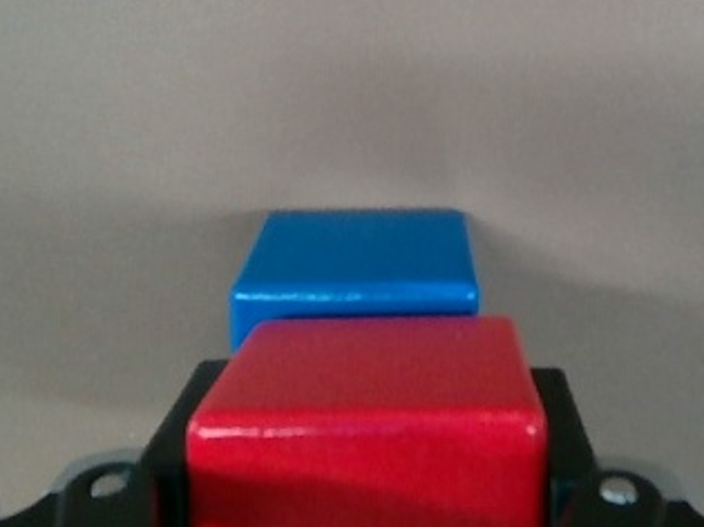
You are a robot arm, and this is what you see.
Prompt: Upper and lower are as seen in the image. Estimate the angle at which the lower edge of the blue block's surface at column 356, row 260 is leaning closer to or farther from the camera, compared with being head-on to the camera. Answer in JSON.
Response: {"direction": "closer", "degrees": 67}

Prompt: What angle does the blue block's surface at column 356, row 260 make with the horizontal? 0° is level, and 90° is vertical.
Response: 88°

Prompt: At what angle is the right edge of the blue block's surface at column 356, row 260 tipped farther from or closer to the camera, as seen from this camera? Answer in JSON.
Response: {"direction": "closer", "degrees": 1}

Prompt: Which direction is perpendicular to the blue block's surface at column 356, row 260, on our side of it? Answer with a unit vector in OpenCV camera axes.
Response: x=-0.01, y=-0.92, z=-0.39

